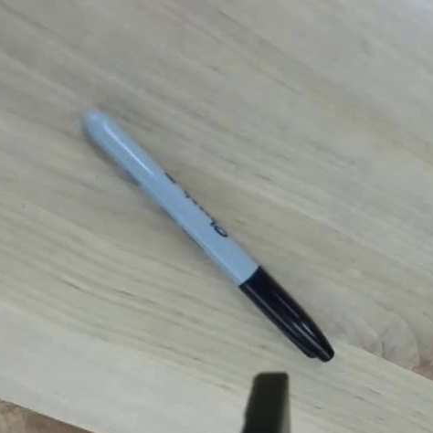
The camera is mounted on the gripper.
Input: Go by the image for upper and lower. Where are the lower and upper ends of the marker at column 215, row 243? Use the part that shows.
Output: column 329, row 360 and column 87, row 112
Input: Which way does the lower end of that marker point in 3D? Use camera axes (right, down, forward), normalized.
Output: x=0.69, y=0.72, z=0.05
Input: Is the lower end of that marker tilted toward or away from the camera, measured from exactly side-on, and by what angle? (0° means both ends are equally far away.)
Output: away by 5 degrees
